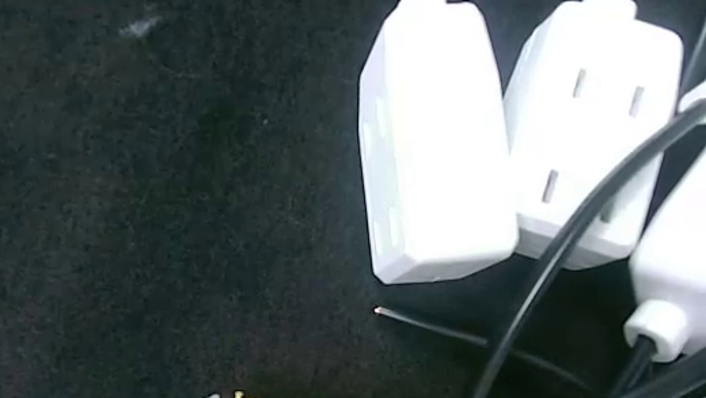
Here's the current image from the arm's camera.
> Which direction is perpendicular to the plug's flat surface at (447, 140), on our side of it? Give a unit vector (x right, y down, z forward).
x=0.26, y=-0.25, z=-0.93
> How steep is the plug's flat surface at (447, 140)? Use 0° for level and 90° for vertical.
4°
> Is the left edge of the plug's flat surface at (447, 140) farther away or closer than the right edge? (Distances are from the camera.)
closer
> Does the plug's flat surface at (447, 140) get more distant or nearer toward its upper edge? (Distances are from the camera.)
more distant
